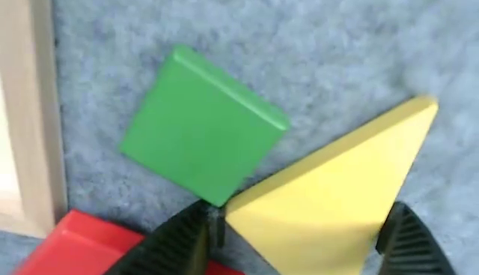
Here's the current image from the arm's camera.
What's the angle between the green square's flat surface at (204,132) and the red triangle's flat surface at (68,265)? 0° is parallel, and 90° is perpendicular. 6 degrees
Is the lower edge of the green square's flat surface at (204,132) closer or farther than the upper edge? farther
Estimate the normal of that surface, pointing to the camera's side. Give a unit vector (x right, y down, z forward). [-0.10, 0.51, -0.85]
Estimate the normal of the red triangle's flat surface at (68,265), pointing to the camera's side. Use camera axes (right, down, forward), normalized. [-0.01, 0.56, -0.83]
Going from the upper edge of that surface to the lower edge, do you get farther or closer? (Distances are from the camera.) farther
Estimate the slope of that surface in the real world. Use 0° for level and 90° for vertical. 5 degrees
